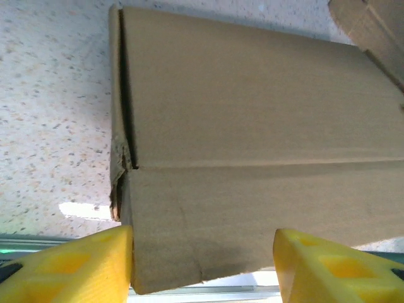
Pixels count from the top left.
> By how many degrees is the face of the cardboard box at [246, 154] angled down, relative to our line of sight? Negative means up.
-35
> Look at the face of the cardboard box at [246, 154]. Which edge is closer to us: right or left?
Left
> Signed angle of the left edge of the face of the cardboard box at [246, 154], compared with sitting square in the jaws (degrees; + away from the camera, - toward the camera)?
-19
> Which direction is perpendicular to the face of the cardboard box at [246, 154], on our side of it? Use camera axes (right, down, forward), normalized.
[0.31, -0.52, -0.80]
